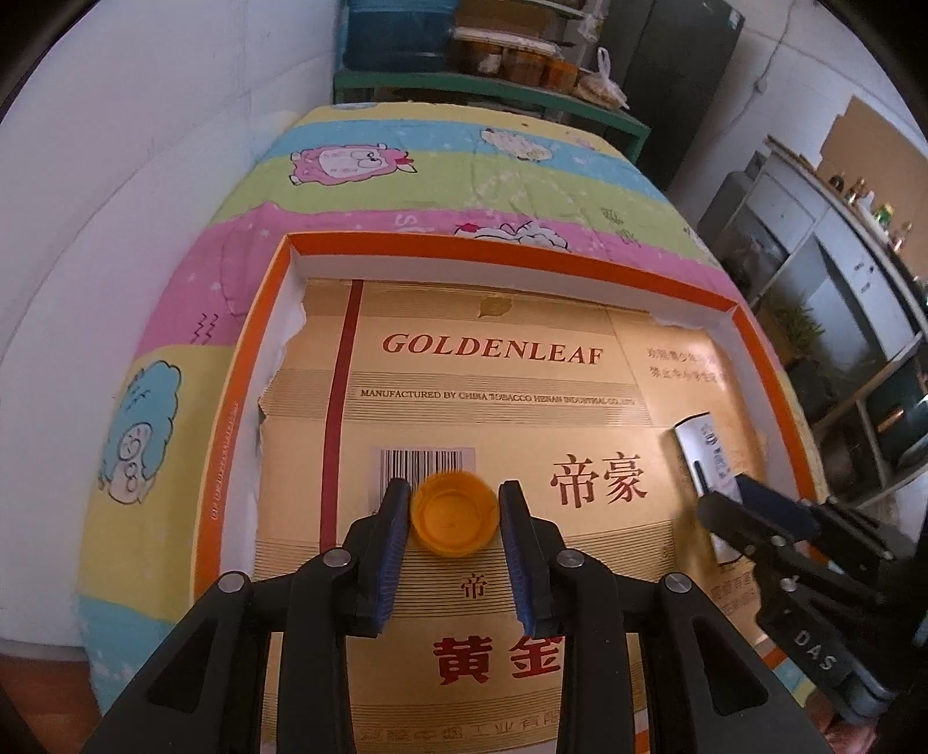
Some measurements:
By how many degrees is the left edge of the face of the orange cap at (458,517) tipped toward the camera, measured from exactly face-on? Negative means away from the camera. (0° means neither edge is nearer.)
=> 4
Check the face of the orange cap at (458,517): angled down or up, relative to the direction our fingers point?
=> up
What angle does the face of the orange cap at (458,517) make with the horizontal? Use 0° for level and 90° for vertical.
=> 21°
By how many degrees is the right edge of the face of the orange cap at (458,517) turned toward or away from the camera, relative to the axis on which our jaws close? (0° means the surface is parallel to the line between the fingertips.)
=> away from the camera by 3°
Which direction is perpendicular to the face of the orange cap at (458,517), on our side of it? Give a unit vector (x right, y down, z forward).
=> x=0.09, y=-0.23, z=-0.97
